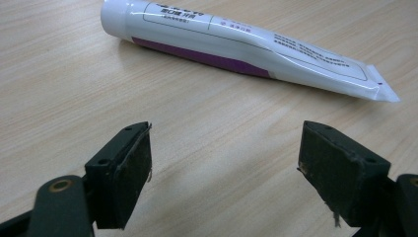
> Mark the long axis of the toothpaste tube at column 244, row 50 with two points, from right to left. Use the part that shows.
column 403, row 91 and column 101, row 15
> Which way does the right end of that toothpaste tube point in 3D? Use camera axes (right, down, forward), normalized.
[0.96, 0.26, -0.07]
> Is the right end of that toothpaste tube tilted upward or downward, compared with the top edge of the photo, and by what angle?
Down by 14 degrees
